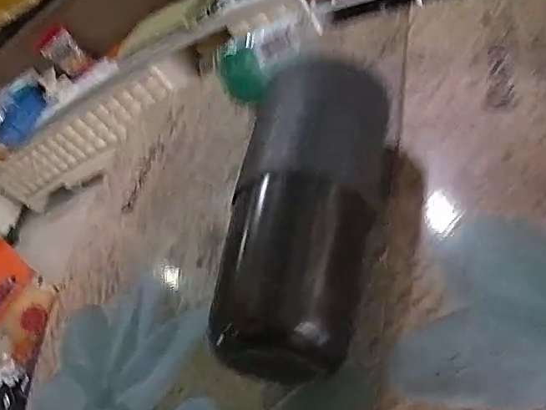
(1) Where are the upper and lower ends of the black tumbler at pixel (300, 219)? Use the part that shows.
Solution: (336, 60) and (272, 382)
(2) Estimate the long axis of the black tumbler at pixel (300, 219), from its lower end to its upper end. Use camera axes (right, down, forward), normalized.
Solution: [0.17, -0.86, 0.49]
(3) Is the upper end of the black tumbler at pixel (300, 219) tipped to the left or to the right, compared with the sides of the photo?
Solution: Right
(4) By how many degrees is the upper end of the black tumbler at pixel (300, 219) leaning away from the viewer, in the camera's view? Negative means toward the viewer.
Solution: 31
